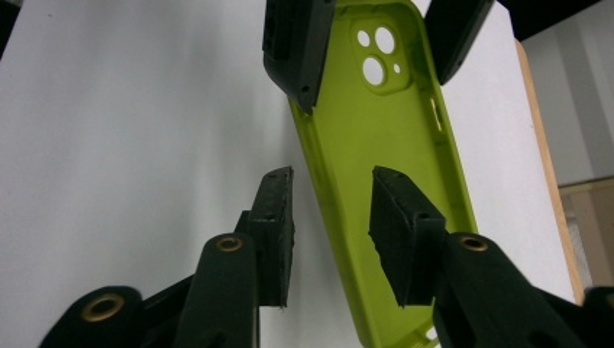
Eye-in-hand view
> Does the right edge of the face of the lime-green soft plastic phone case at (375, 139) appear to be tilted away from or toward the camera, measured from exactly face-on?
away
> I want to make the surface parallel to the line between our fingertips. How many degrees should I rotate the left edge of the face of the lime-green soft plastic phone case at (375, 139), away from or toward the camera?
turn it away from the camera by 27°
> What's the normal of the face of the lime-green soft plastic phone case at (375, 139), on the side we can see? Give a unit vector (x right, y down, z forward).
[0.47, -0.07, -0.88]
